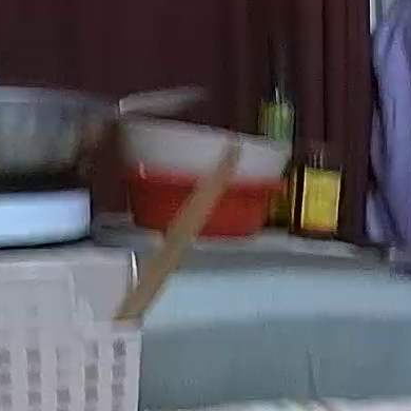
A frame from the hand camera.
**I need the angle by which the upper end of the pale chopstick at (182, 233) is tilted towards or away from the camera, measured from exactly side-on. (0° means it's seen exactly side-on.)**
21 deg towards

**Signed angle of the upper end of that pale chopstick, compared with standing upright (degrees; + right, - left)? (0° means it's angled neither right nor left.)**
29

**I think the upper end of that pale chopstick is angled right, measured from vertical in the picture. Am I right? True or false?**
true

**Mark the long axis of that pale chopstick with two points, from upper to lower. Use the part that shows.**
(240, 143) and (123, 324)

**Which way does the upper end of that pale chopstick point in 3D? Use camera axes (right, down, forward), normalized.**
(0.52, -0.80, -0.29)

